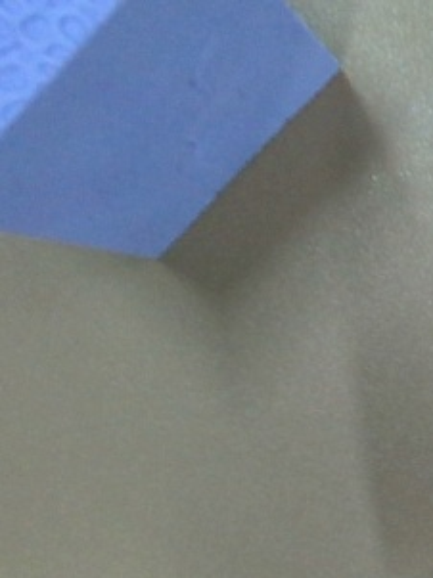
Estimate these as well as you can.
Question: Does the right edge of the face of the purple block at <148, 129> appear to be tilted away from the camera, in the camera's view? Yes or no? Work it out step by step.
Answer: Normal (right, down, forward): [0.63, 0.68, -0.37]
Result: yes

